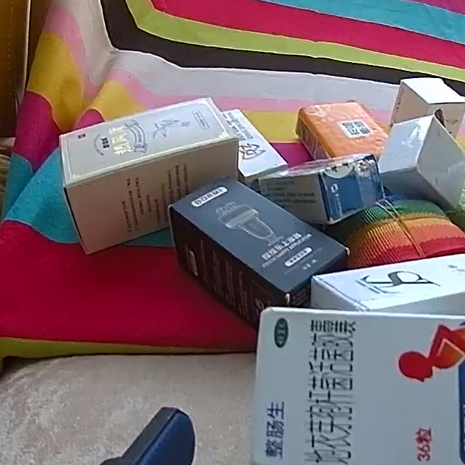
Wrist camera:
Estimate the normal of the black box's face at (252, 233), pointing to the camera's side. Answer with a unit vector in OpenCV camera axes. x=-0.11, y=-0.76, z=-0.65
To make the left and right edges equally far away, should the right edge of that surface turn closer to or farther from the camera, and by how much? Turn it 7 degrees farther from the camera
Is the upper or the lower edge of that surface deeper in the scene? Upper
